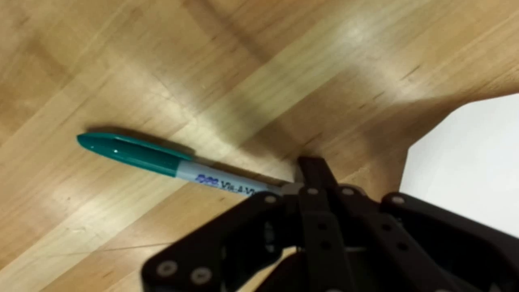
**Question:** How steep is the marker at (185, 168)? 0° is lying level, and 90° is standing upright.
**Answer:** 6 degrees

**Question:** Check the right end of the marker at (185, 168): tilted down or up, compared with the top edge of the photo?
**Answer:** down

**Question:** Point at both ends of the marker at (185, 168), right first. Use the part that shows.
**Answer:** (279, 197) and (77, 135)

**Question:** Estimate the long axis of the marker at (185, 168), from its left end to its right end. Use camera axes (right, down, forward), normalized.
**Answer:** x=0.92, y=0.32, z=0.24

